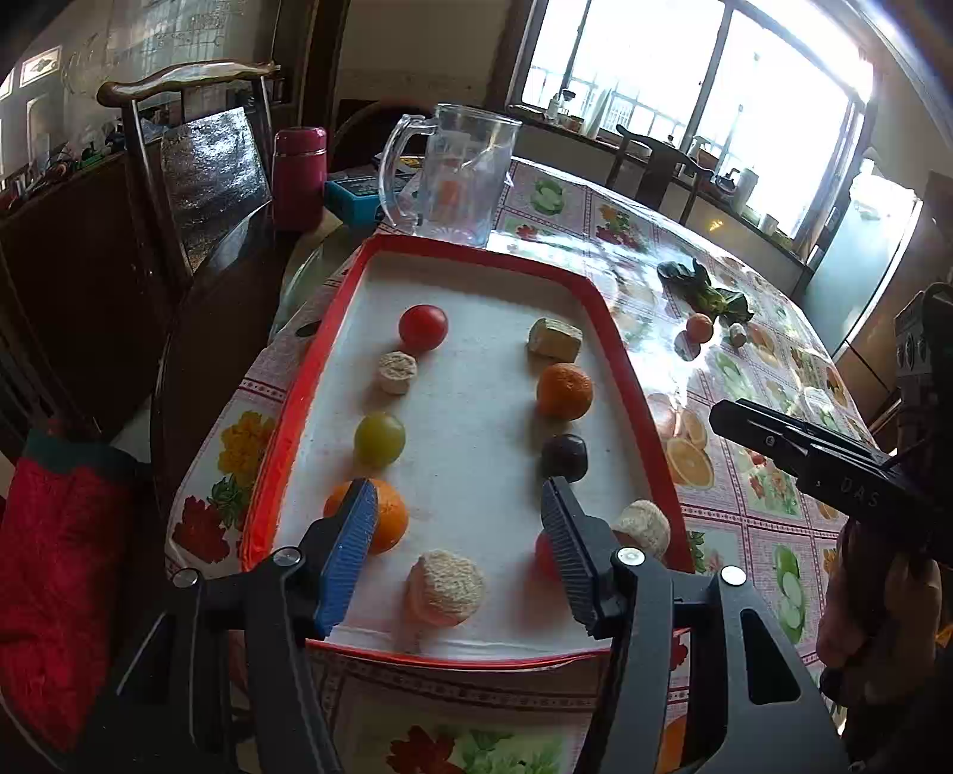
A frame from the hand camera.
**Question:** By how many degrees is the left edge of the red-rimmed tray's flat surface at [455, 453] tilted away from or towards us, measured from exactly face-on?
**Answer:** 13 degrees towards

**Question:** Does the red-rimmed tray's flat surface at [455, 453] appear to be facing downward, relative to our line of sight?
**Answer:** nope

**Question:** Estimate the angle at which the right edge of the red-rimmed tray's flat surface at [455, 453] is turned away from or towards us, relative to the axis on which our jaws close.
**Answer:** 11 degrees away

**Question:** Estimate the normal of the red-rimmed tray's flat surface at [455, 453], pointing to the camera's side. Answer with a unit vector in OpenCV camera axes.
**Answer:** [0.24, -0.66, -0.72]

